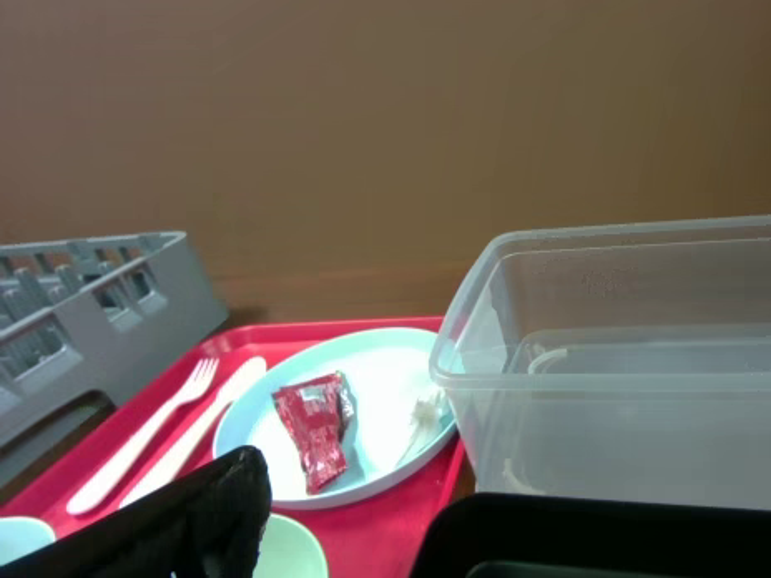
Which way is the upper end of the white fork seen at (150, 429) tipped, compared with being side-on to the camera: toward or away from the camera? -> Away from the camera
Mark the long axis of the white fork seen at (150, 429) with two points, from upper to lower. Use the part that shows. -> (217, 359) and (70, 513)
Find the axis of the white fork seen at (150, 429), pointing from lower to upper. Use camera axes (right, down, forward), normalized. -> x=0.28, y=-0.47, z=0.84
